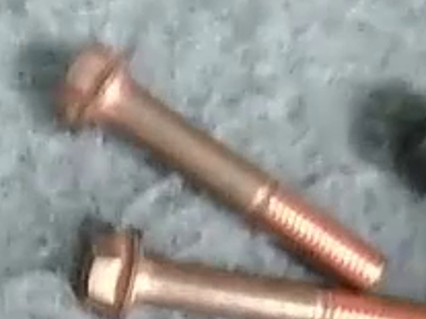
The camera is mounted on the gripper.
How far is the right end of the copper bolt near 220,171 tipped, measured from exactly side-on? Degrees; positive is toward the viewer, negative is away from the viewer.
-5
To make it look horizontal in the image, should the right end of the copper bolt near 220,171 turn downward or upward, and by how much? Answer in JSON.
{"turn": "up", "degrees": 34}
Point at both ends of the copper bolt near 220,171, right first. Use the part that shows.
379,278 and 68,68
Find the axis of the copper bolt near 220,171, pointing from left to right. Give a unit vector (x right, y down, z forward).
(0.81, 0.58, 0.08)
